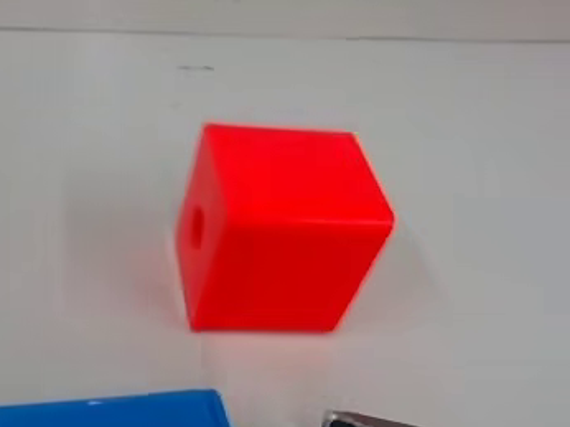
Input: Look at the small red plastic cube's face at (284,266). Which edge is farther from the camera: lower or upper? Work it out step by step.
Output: Normal (right, down, forward): (0.23, 0.58, -0.78)
Result: the lower edge
